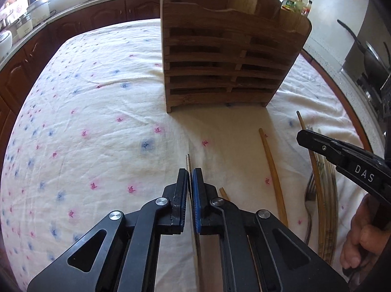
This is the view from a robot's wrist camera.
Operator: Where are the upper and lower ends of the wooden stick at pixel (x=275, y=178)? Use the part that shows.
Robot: (x=259, y=128) and (x=284, y=228)
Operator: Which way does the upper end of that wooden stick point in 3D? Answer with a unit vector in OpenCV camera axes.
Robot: x=-0.11, y=-0.89, z=0.43
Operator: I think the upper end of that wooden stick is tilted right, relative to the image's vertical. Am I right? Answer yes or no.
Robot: no
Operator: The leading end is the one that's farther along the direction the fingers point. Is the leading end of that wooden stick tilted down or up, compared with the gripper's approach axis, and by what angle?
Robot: 44° up
